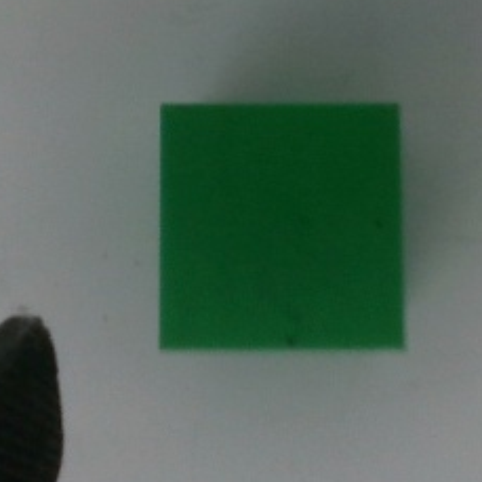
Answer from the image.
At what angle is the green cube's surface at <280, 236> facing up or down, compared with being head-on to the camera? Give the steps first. Normal (right, down, forward): (-0.02, -0.02, -1.00)
Result: up by 2°
